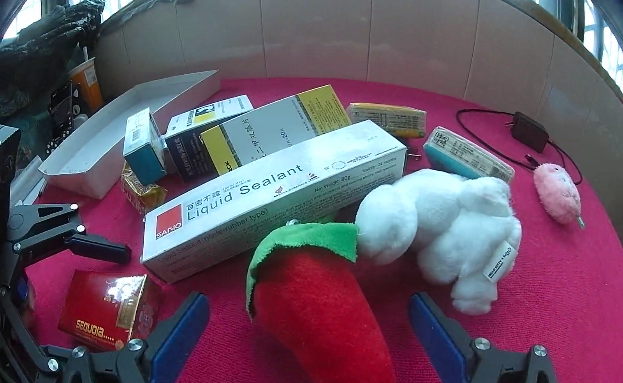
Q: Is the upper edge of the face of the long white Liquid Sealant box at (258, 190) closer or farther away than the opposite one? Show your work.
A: Normal (right, down, forward): x=-0.15, y=-0.70, z=-0.69
Result: Farther away.
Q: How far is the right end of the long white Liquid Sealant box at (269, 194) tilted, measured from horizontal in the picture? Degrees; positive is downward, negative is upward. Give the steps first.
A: Ends: right (403, 140); left (140, 258)
Result: -24
